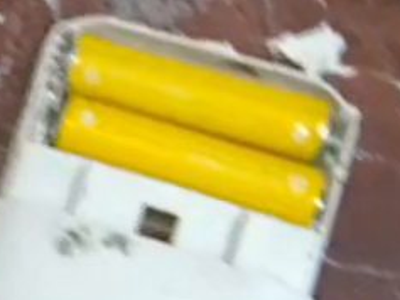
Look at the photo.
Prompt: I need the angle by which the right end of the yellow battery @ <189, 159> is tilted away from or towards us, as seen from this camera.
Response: Away from us by 3°.

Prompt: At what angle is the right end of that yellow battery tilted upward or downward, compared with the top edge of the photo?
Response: Downward by 17°.

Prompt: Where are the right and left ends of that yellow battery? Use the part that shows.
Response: <323, 200> and <62, 120>

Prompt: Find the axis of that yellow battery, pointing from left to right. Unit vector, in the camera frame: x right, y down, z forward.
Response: (0.95, 0.30, 0.06)

